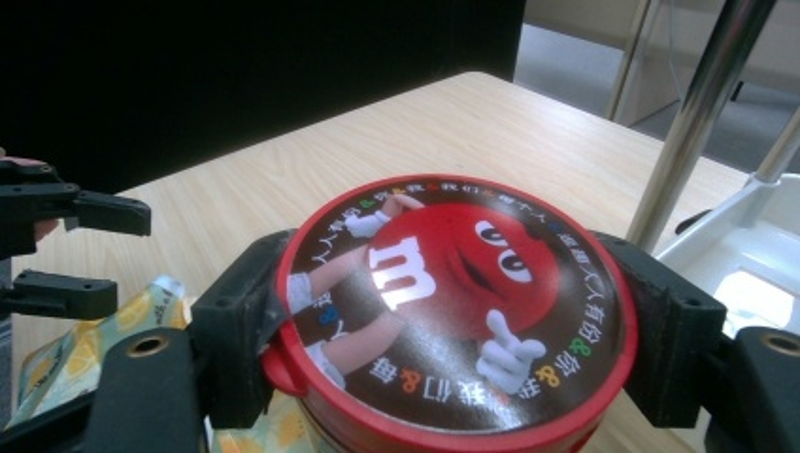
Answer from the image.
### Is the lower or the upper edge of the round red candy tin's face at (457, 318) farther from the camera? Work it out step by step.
Normal (right, down, forward): x=0.04, y=-0.73, z=-0.68
Result: upper

